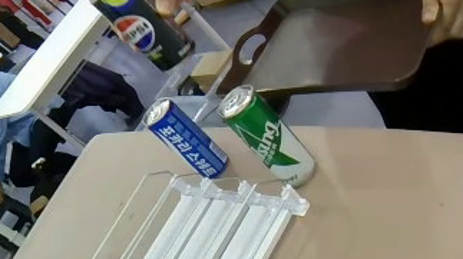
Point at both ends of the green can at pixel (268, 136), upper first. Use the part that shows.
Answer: (228, 94) and (306, 180)
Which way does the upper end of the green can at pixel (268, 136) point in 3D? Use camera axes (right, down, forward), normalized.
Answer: (-0.64, -0.66, -0.39)
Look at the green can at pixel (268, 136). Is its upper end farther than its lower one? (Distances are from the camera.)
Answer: No
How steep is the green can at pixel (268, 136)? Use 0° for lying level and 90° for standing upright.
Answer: 83°
